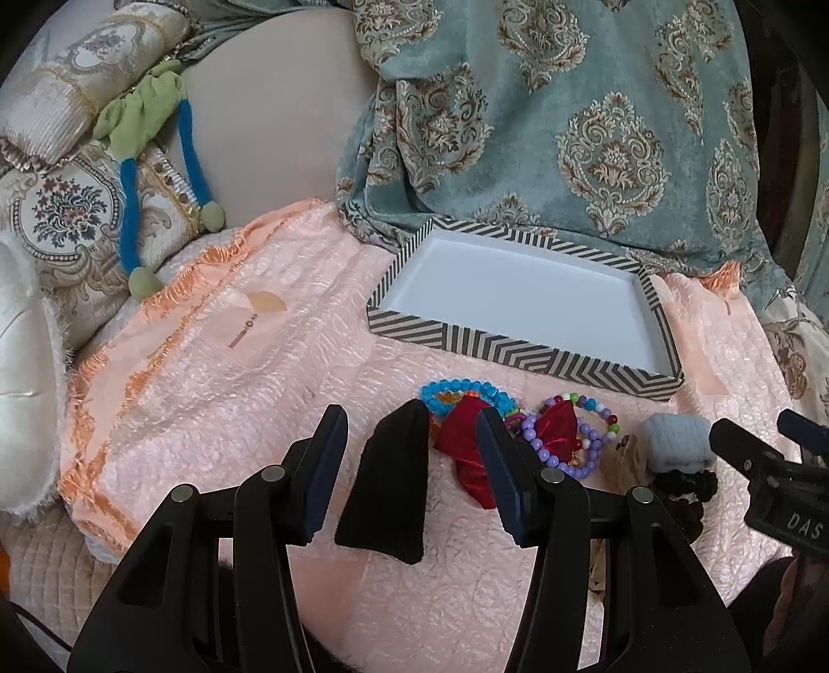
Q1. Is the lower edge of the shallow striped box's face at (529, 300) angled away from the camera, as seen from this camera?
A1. no

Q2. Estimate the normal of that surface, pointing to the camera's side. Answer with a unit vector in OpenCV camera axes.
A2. (-0.02, -0.71, -0.71)

